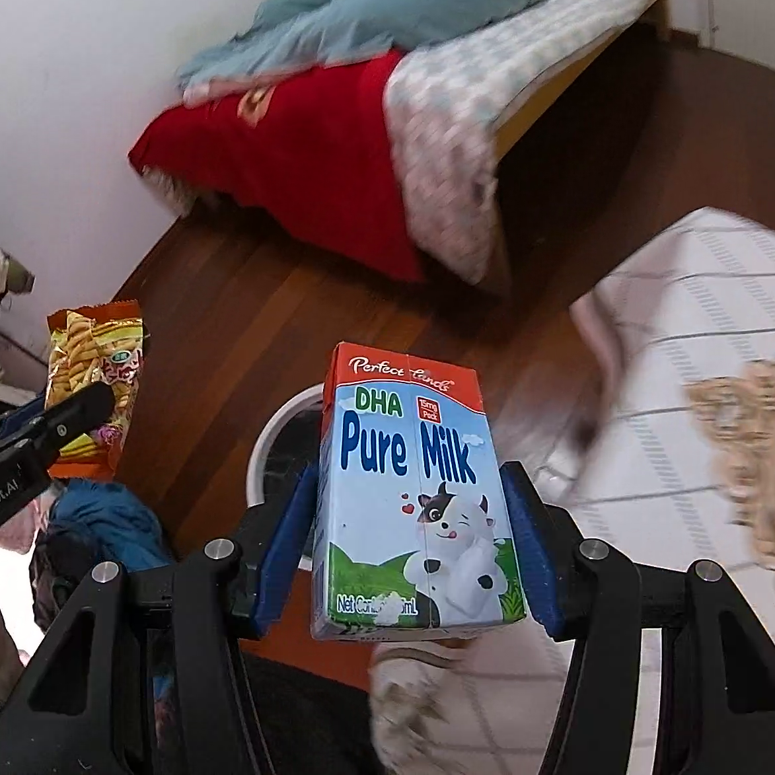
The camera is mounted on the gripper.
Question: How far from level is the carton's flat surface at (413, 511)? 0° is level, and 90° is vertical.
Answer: 40 degrees

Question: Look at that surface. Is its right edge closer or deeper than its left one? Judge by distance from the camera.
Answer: deeper

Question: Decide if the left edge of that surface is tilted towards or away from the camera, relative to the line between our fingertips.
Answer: towards

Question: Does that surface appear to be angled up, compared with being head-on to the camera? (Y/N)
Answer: Y

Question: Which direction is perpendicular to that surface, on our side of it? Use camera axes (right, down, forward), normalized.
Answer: [0.28, -0.64, -0.72]

